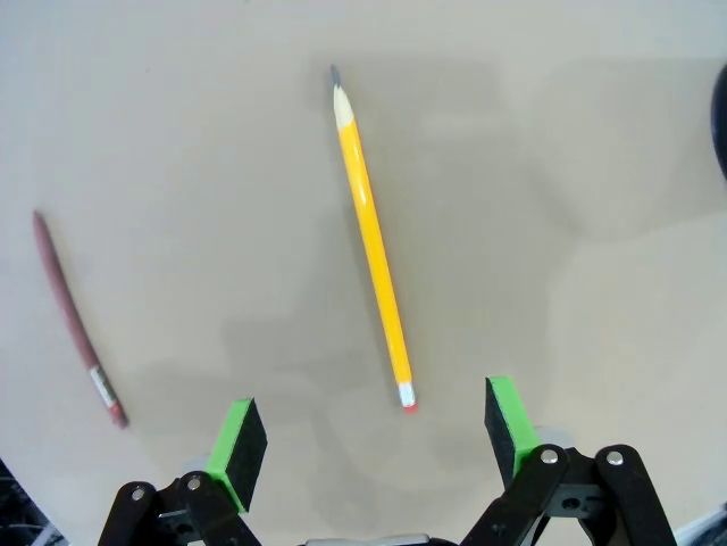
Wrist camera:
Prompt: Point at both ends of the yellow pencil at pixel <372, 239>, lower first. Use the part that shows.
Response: <410, 411> and <332, 66>

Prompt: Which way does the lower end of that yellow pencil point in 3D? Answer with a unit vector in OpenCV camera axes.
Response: (0.22, 0.94, 0.26)

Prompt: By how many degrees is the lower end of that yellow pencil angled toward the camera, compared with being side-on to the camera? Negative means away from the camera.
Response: -13

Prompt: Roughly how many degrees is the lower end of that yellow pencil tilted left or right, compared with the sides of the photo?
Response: Right by 13°

